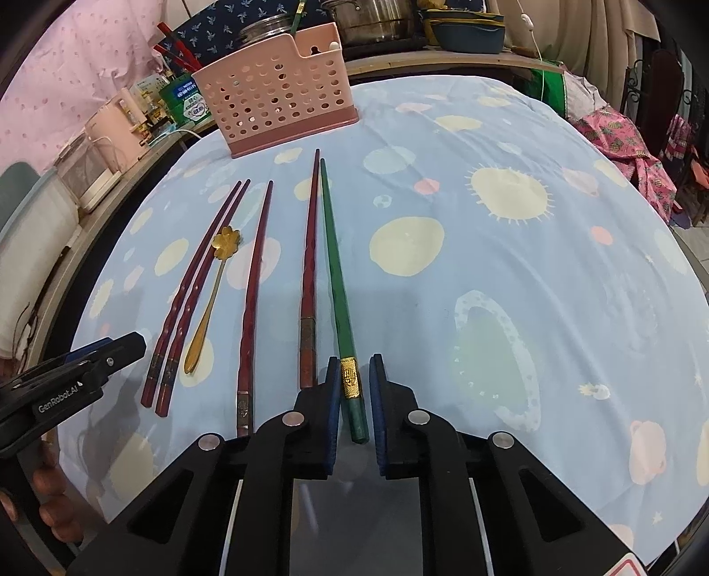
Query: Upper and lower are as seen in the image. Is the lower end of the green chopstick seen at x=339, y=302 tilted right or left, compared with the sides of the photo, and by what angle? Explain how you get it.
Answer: Ends: lower x=361, y=444; upper x=321, y=159
Result: 8° right.
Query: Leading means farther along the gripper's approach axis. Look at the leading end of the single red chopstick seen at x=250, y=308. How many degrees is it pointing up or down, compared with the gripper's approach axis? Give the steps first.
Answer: Ends: upper x=271, y=180; lower x=245, y=437
Axis, lower to upper (right, down, forward): (-0.12, -0.79, 0.60)
Fingers: (0.00, -0.22, 0.98)
Result: 40° up.
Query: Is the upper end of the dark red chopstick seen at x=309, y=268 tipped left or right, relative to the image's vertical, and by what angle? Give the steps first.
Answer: Ends: upper x=317, y=149; lower x=307, y=389
Result: 2° right.
